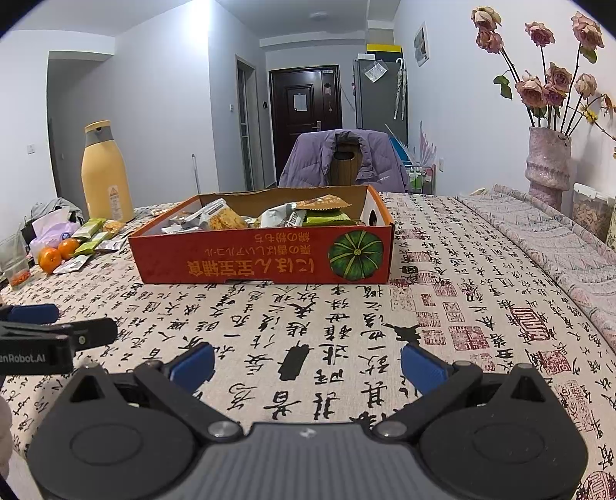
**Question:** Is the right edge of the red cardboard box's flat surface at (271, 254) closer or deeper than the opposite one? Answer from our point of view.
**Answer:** closer

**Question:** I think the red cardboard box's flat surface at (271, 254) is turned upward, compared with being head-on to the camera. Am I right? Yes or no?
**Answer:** no

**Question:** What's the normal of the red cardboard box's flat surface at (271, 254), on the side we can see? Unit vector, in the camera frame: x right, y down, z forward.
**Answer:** [-0.09, 0.45, -0.89]

